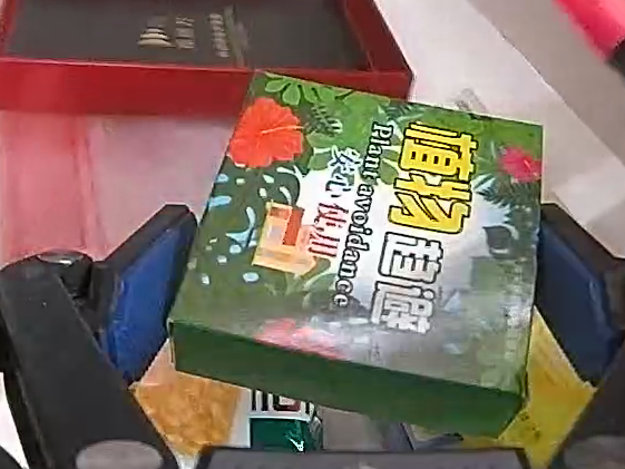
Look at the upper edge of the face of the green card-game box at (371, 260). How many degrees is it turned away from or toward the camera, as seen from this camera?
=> 27 degrees away
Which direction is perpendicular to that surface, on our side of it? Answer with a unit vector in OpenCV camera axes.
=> x=0.04, y=-0.48, z=-0.88
